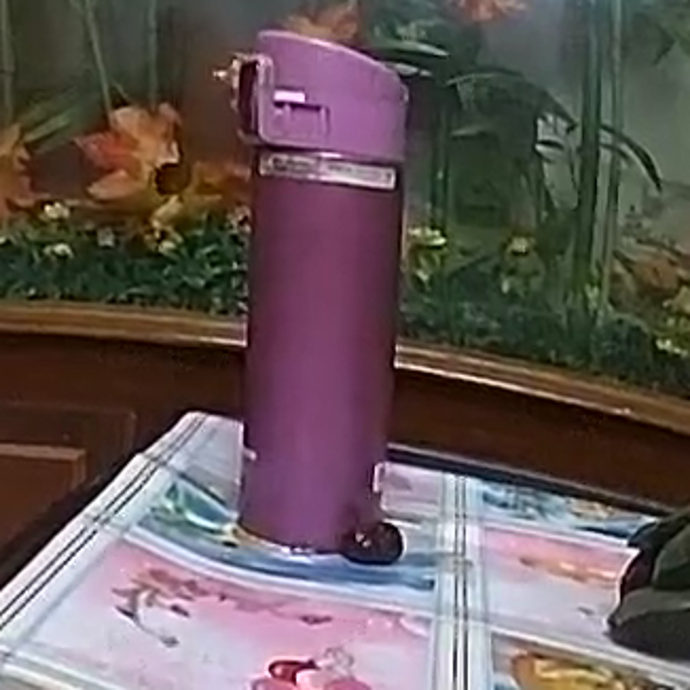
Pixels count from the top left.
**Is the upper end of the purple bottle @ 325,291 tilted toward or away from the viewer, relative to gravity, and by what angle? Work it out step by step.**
Ends: upper 329,36; lower 308,551
Axis, lower to upper (right, down, forward): [0.10, -0.99, -0.13]
Up: [0.15, -0.98, -0.12]
Result: 1° toward

